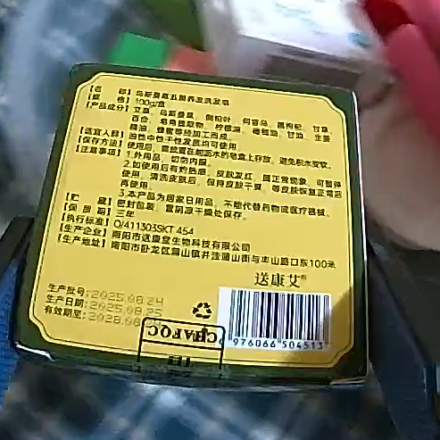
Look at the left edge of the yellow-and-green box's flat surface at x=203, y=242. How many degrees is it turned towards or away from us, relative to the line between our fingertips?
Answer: 3 degrees towards.
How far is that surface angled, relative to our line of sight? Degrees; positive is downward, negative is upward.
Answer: -18
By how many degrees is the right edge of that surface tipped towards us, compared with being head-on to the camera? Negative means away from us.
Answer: -5
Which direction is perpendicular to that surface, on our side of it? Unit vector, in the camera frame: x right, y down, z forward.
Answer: x=0.10, y=-0.35, z=-0.93
